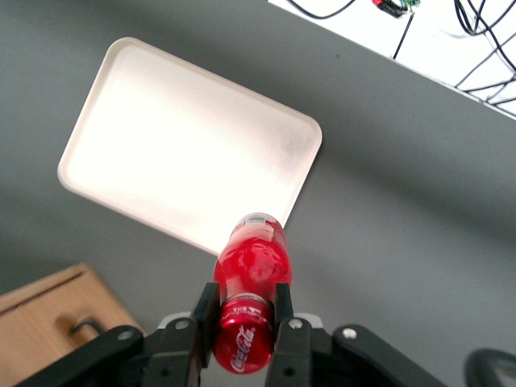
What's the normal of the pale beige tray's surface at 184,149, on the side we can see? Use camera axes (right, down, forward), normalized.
(0.01, 0.03, -1.00)

